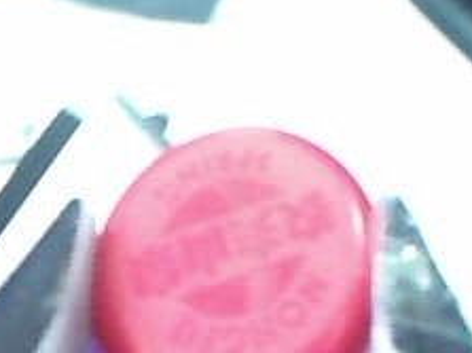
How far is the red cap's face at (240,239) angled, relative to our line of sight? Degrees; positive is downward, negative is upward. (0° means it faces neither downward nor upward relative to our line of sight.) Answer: -31
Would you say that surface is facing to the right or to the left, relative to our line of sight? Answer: left
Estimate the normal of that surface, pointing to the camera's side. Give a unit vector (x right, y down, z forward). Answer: (-0.15, -0.56, -0.81)
